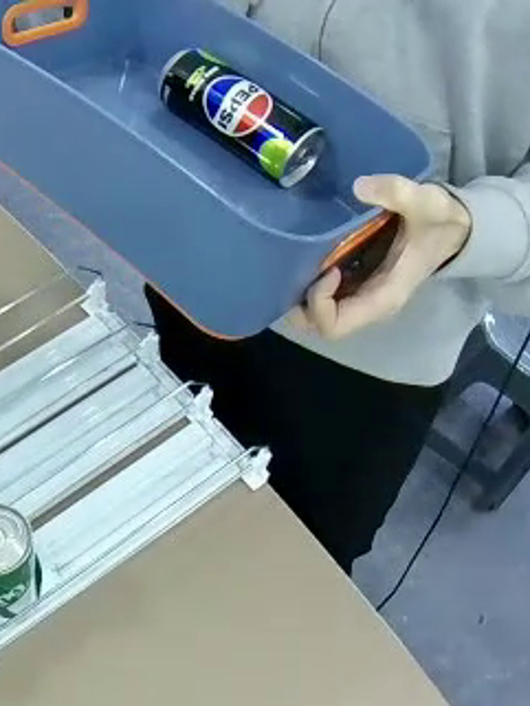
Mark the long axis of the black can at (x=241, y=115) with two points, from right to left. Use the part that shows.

(x=313, y=168) and (x=166, y=65)

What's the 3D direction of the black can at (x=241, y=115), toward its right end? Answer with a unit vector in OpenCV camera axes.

[0.71, 0.66, -0.25]

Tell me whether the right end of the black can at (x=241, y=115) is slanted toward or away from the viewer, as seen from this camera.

Toward the viewer

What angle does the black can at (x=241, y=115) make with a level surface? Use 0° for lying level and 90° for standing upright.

1°

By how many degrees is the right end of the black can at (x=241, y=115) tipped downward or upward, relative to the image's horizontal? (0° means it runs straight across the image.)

35° downward

